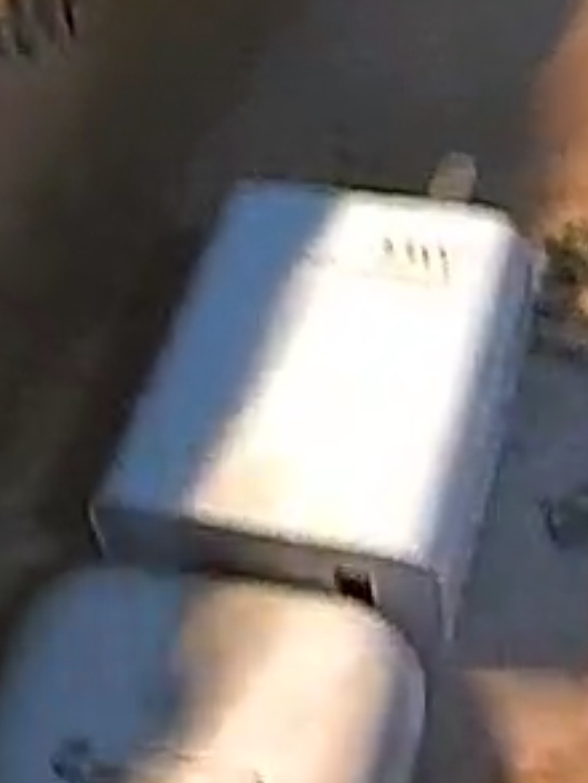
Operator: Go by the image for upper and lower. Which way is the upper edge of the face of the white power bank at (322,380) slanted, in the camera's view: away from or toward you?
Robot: away from me
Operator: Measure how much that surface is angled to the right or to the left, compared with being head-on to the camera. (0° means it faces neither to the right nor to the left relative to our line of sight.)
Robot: to the left by 6°
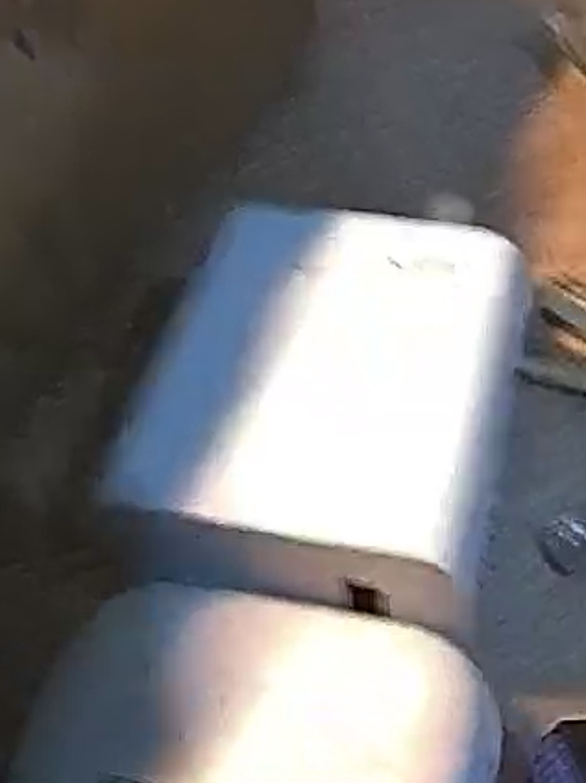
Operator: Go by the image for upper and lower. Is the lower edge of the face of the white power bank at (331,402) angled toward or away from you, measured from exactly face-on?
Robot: toward me
